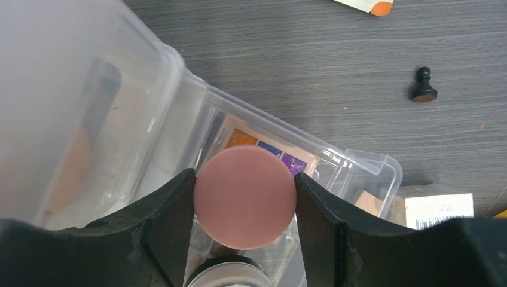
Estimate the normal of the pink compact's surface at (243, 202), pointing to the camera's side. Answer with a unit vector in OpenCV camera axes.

(0.02, -0.15, -0.99)

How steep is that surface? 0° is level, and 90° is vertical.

11°

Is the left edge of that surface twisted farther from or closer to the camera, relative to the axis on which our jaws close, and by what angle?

0°

